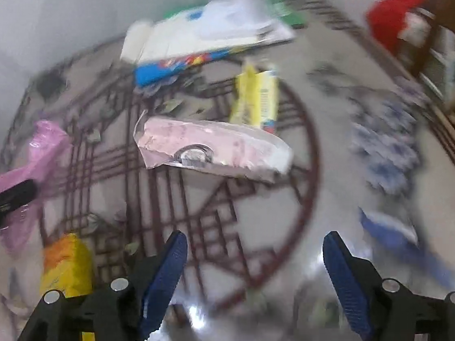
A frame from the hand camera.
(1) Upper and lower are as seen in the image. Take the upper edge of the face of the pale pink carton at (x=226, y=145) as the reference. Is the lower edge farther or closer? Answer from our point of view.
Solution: closer
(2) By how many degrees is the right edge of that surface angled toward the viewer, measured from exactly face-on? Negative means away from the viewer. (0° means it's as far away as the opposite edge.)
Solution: 15
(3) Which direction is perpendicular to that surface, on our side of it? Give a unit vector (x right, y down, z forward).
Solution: [-0.22, -0.38, -0.90]
